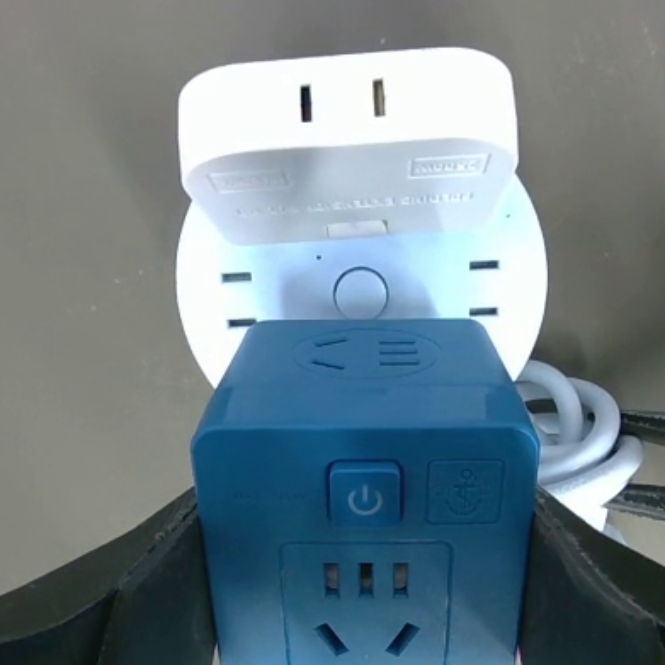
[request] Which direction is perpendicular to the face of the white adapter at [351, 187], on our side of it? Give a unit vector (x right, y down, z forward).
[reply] x=0.04, y=0.98, z=-0.17
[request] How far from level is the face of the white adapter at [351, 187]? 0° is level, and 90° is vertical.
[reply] 62°
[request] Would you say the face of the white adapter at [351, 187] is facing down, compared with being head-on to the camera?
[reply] yes
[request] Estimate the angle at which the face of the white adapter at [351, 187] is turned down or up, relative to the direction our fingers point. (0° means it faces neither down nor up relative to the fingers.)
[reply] 37° down
